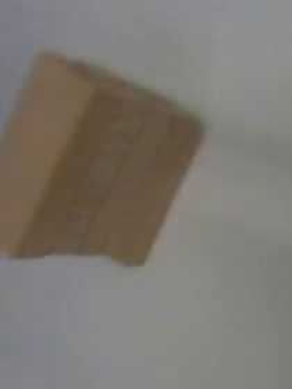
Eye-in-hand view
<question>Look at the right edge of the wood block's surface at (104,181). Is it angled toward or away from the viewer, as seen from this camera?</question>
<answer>Away from the viewer</answer>
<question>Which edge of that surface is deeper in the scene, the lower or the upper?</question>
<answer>The lower edge</answer>
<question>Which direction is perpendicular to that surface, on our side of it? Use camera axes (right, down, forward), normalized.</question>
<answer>x=0.70, y=0.47, z=-0.54</answer>
